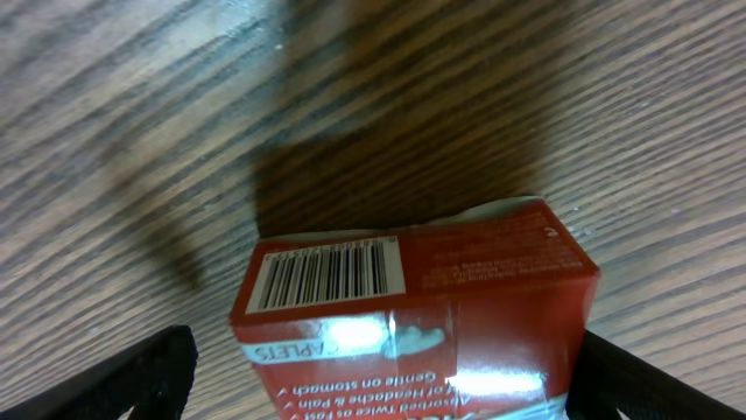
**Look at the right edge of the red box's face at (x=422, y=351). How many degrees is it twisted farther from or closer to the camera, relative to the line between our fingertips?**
3° farther from the camera.

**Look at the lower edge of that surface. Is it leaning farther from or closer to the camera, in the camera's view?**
Farther from the camera.

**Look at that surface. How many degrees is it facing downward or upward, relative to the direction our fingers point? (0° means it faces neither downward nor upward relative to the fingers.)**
3° downward.

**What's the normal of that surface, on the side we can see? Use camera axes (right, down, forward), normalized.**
[0.04, 0.47, -0.88]

